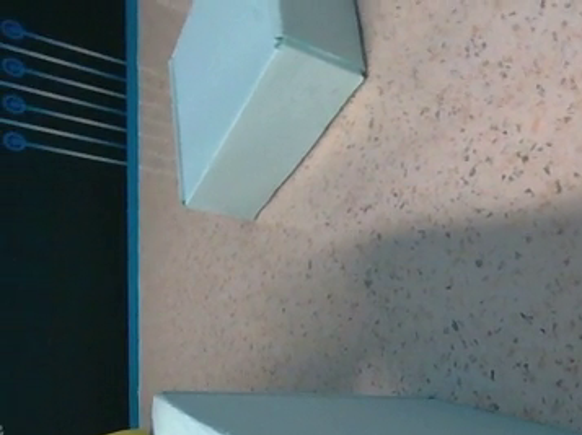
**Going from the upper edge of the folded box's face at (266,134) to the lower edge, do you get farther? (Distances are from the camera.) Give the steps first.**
Normal (right, down, forward): [0.03, 0.87, -0.49]
Result: Yes.

